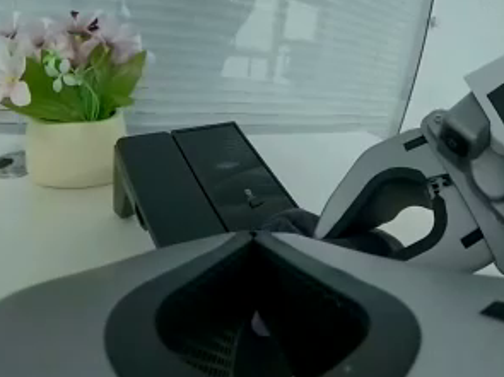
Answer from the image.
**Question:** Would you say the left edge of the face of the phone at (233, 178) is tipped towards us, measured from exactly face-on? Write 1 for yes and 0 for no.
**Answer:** 1

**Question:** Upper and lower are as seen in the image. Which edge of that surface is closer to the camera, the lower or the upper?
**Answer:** The lower edge

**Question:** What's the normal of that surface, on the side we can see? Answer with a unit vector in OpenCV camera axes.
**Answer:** [0.45, -0.54, -0.71]

